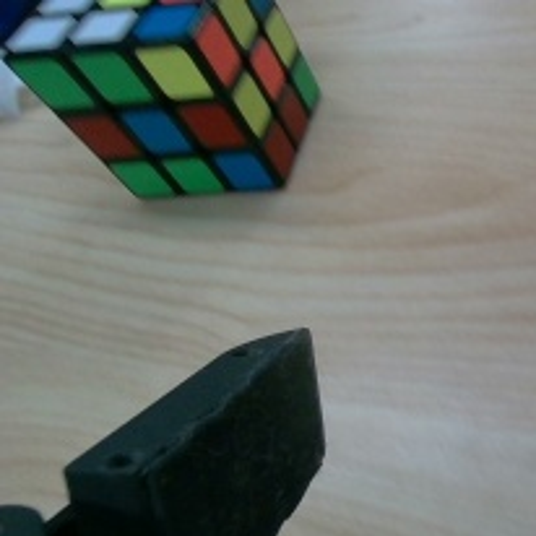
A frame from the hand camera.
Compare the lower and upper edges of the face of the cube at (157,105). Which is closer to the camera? upper
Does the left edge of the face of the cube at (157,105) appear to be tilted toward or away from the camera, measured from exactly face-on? away
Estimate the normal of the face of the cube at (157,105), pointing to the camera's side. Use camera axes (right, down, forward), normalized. (-0.26, 0.79, -0.55)
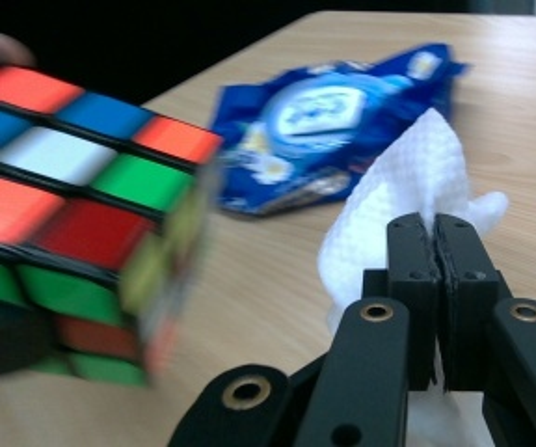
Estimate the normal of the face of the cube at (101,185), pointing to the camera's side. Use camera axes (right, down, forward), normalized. (0.17, -0.66, -0.74)
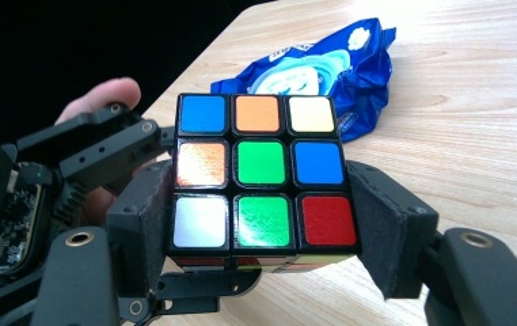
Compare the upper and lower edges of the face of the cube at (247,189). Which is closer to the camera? lower
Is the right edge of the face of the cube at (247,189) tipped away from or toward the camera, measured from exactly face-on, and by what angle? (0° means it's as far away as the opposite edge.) away by 6°
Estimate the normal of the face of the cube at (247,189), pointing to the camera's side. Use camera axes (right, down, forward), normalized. (0.13, -0.43, -0.89)
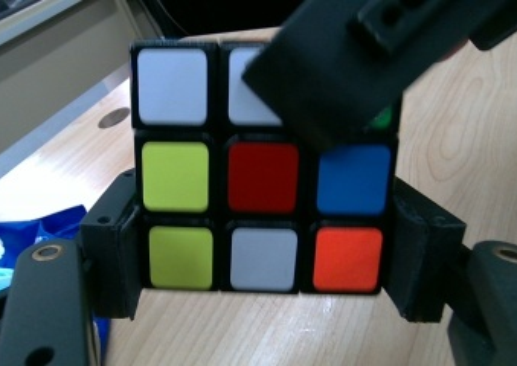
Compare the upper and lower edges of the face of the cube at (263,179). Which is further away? lower
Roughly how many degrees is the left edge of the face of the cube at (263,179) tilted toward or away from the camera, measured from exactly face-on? toward by 2°
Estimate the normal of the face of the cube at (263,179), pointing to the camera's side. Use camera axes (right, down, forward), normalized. (0.02, 0.30, -0.95)
